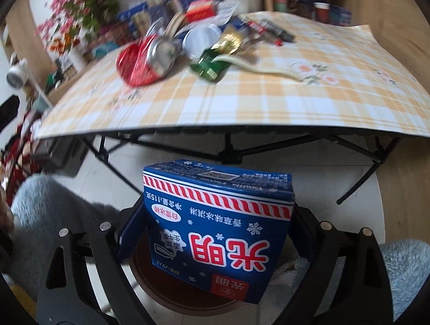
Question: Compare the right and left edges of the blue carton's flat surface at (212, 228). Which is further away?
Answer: left

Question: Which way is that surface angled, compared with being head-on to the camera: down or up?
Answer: down

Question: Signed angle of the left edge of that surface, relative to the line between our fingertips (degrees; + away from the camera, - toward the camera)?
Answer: 21

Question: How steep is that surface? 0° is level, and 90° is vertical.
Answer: 38 degrees

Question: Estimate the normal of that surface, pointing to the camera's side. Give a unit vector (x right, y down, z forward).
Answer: (-0.36, 0.11, -0.93)

